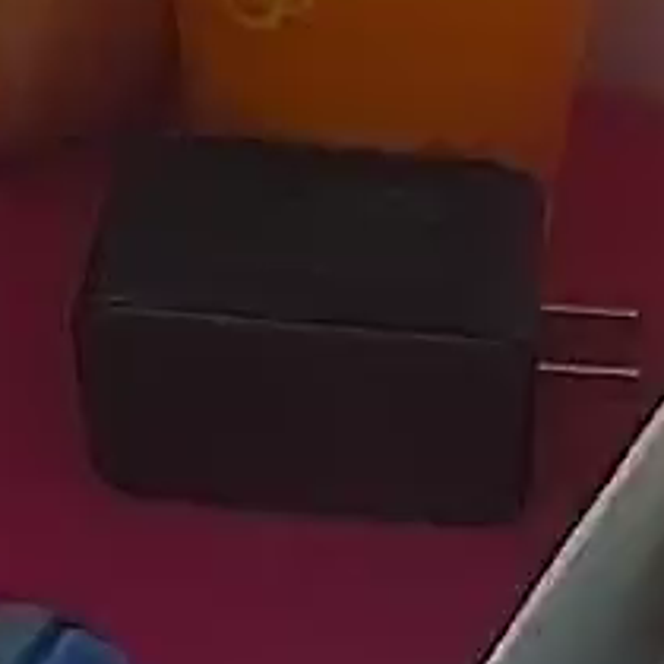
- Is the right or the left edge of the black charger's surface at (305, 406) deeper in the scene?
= left
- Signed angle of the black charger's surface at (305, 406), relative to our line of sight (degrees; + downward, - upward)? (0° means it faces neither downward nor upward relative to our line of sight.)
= 42
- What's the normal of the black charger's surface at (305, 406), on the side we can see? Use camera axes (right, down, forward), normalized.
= (-0.11, 0.64, -0.76)
